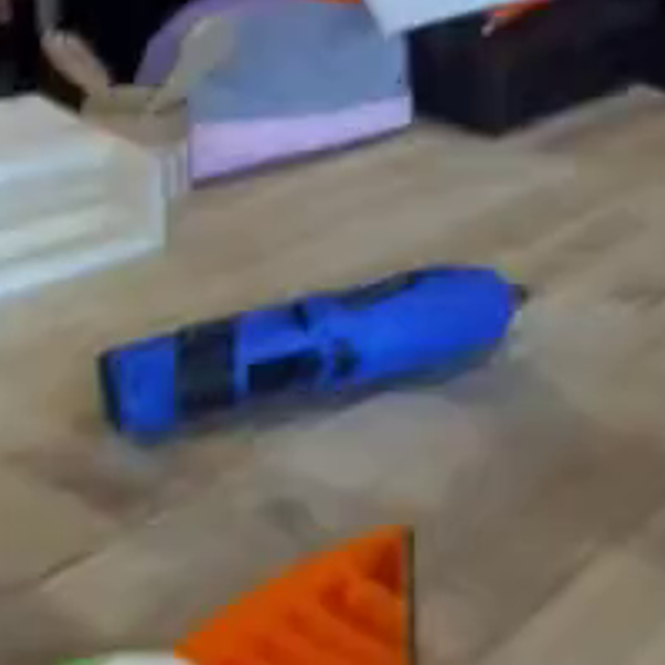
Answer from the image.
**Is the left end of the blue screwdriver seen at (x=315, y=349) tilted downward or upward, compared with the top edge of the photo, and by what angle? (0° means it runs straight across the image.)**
Down by 13 deg.

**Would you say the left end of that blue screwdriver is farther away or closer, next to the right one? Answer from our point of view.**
Closer.

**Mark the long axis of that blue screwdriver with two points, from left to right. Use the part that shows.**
(x=102, y=400) and (x=524, y=299)

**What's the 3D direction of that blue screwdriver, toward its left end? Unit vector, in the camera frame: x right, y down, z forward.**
[-0.88, 0.21, -0.43]

